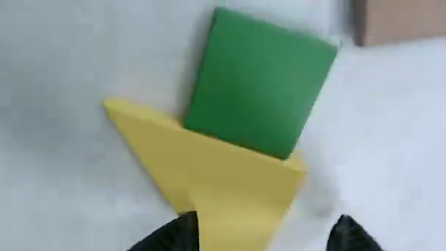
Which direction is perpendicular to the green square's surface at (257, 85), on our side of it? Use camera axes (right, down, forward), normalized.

(-0.10, 0.32, -0.94)

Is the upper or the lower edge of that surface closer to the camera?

upper

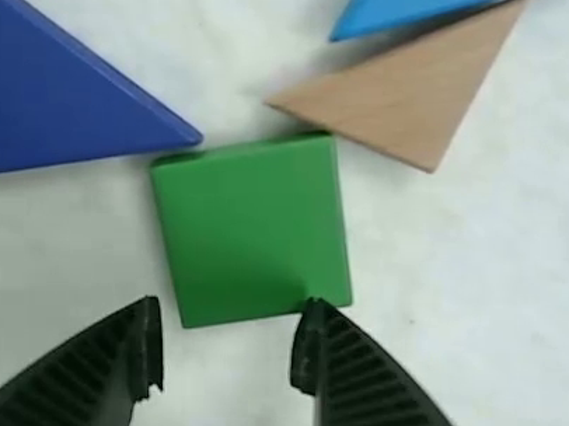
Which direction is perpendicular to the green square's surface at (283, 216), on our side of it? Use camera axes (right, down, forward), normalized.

(0.07, 0.32, -0.94)

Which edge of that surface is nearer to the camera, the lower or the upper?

upper

